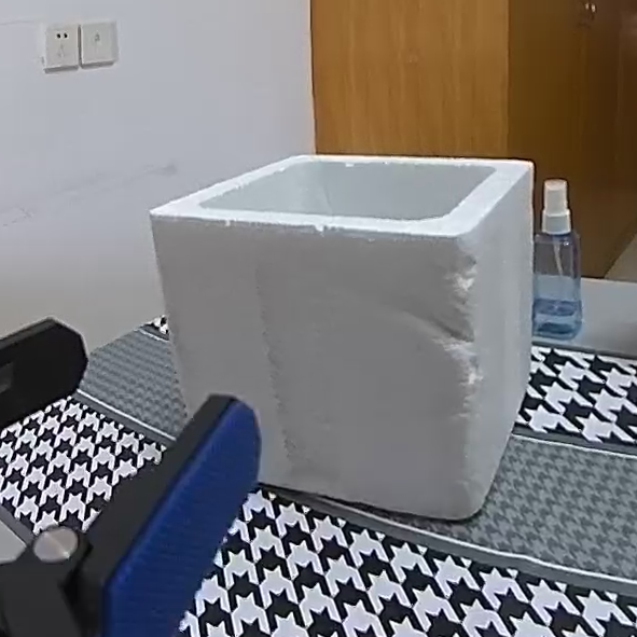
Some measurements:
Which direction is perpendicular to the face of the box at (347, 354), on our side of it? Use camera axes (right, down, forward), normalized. x=-0.43, y=0.40, z=-0.81
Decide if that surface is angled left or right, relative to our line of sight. left
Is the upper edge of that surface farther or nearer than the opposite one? nearer
